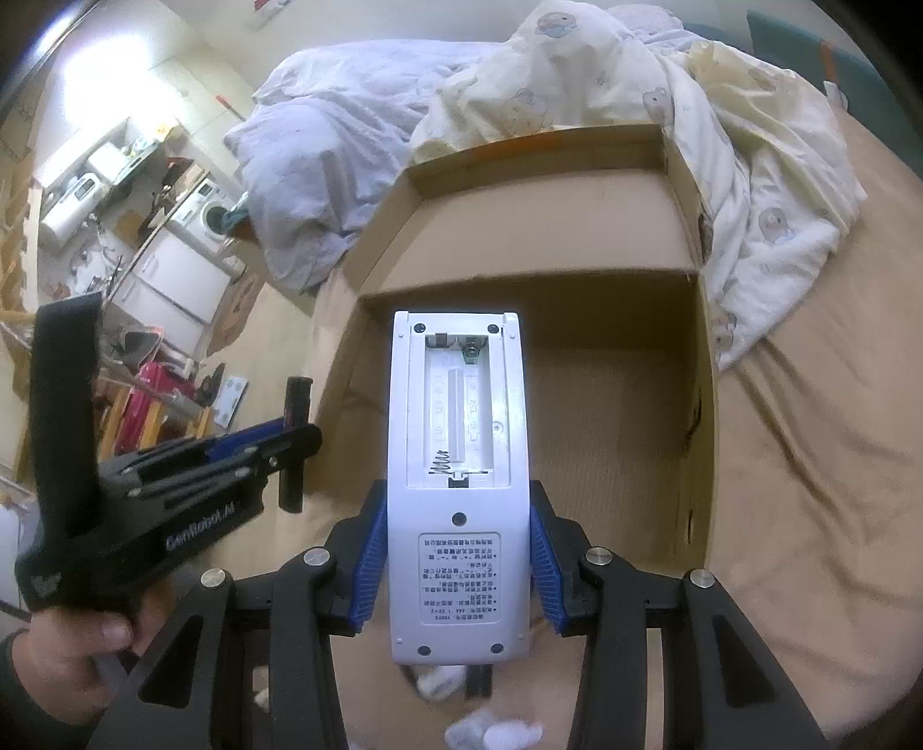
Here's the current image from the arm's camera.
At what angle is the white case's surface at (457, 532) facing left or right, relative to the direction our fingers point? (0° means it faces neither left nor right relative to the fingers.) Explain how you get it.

Normal (right, down, forward): [0.02, -0.31, -0.95]
Fingers: [-0.01, -0.19, 0.98]
Result: 1° right

